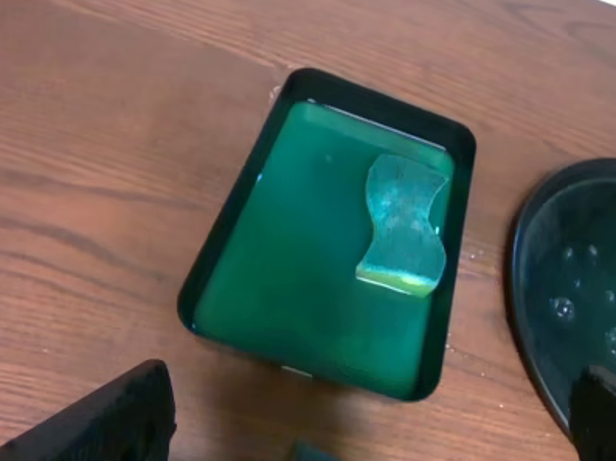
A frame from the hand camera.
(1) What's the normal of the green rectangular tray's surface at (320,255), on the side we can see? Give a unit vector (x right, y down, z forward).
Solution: x=0.15, y=-0.47, z=-0.87
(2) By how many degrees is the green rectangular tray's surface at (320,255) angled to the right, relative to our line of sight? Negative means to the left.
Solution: 11
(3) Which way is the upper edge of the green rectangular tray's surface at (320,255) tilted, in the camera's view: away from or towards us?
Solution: away
